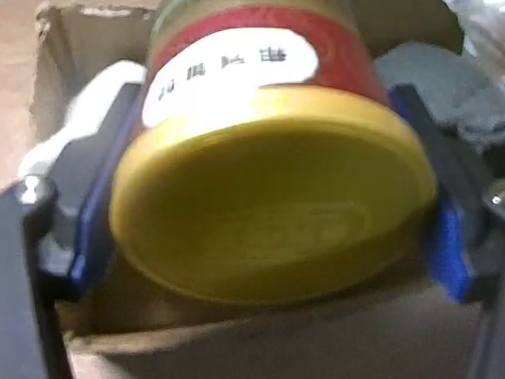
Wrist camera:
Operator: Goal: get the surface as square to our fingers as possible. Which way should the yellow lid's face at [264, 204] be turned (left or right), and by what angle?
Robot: turn it 4 deg left
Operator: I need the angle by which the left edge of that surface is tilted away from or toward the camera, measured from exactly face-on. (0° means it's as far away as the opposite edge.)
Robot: 7 deg toward
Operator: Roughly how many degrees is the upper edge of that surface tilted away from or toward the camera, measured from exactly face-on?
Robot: 50 deg toward
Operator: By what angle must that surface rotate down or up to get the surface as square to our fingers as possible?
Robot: turn it 7 deg up
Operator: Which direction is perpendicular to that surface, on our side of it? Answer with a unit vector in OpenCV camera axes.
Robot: x=0.06, y=0.74, z=-0.67
